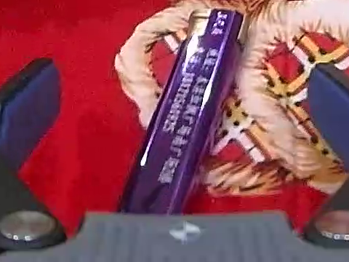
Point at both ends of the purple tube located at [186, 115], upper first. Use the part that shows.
[224, 7] and [147, 222]
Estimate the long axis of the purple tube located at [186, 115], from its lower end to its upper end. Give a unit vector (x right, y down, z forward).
[0.31, -0.86, 0.41]
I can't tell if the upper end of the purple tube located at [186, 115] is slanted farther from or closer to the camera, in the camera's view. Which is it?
farther from the camera
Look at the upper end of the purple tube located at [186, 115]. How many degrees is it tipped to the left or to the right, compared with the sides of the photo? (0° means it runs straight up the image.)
to the right by 20 degrees
